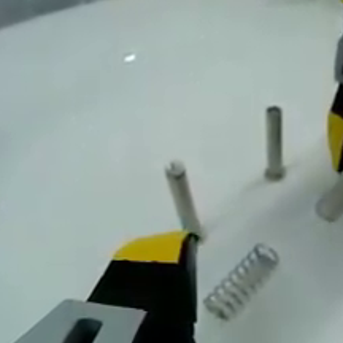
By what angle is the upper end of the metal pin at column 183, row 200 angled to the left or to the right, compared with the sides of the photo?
left by 18 degrees

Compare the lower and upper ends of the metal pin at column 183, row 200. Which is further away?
lower

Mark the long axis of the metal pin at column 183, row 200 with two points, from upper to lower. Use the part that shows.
column 171, row 161 and column 196, row 239

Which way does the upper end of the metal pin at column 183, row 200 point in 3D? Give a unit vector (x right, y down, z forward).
x=-0.21, y=-0.76, z=-0.62

